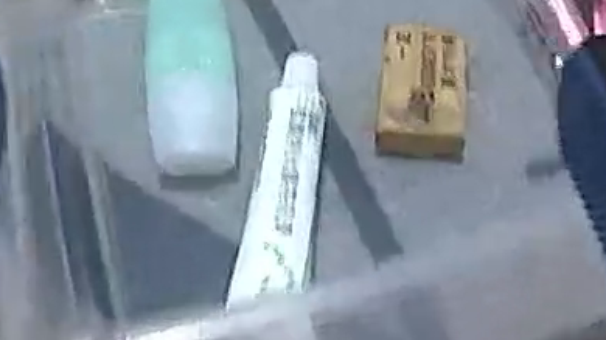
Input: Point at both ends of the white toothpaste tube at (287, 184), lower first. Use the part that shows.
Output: (267, 314) and (306, 53)
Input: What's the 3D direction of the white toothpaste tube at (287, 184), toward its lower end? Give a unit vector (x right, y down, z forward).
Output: x=-0.11, y=0.85, z=-0.51
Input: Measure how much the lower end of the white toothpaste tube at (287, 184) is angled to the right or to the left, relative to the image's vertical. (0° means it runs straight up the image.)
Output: 8° left
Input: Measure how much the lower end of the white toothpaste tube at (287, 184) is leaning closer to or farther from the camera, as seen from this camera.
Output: 30° closer
